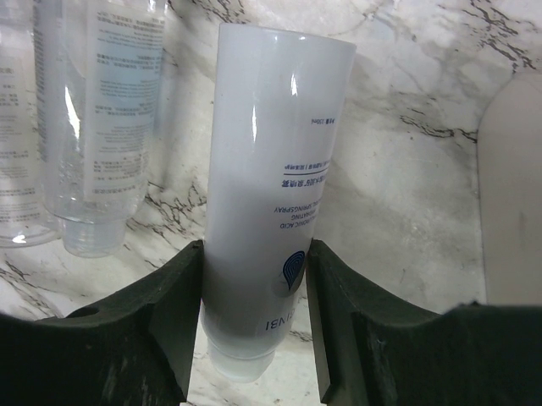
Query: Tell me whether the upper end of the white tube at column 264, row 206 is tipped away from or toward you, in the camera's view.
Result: toward me
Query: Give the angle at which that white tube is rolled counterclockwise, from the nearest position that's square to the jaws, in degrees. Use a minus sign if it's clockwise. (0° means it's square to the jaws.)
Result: -10
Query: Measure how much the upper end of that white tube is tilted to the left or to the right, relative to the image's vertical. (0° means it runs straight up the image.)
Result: to the right by 8 degrees
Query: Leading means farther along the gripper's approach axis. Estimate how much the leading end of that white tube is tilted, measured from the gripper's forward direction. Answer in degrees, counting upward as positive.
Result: 65
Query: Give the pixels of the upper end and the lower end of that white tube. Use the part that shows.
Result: column 289, row 31 and column 239, row 381
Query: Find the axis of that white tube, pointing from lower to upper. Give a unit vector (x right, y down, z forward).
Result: [0.14, -0.90, -0.41]
